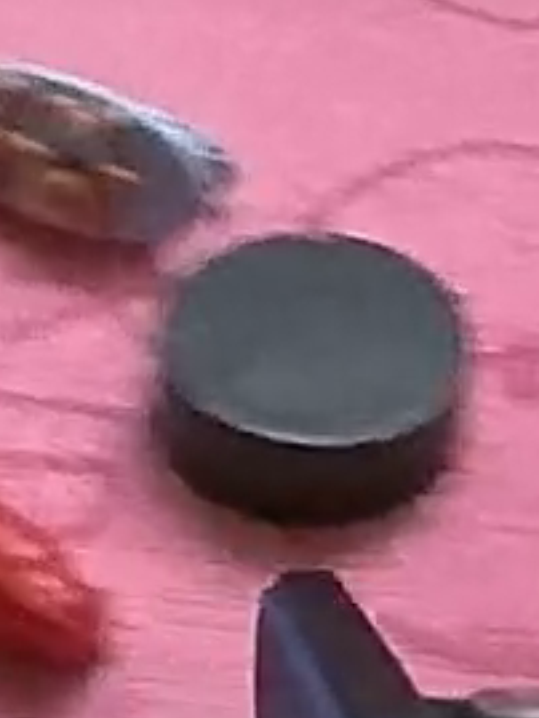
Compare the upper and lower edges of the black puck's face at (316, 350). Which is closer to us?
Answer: lower
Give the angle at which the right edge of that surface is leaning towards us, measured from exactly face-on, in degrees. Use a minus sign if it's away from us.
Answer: -6
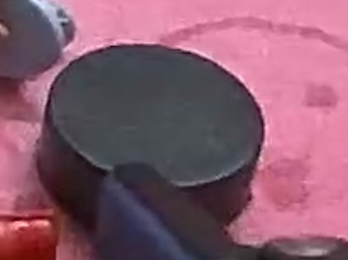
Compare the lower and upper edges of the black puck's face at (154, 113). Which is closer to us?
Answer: lower
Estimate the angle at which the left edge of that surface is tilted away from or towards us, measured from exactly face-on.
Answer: towards by 10°
